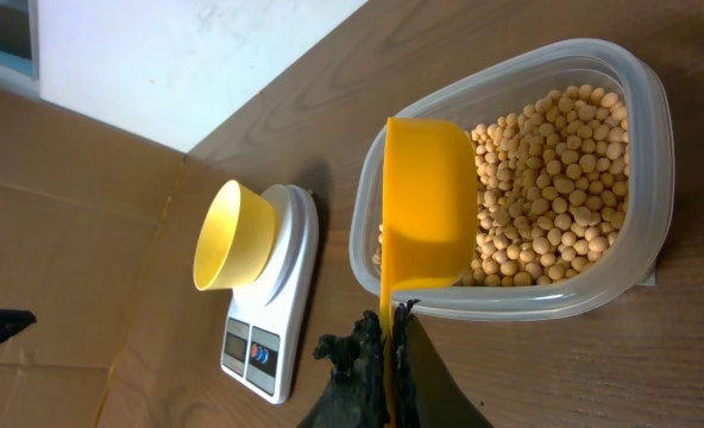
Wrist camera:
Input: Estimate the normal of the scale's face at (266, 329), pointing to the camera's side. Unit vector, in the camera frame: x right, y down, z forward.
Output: [-0.79, -0.18, -0.59]
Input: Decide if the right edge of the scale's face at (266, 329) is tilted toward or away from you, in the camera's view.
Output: Toward.
